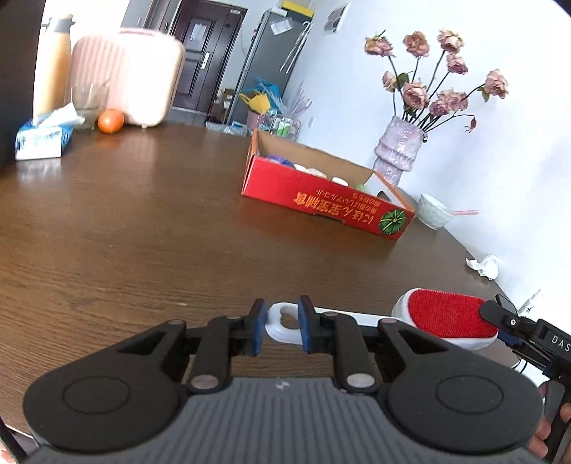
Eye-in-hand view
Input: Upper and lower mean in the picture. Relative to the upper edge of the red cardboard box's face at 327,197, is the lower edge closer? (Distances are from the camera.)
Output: nope
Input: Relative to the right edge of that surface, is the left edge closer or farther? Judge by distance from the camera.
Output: closer
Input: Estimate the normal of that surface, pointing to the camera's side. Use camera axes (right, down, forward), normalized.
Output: x=0.08, y=0.56, z=-0.83
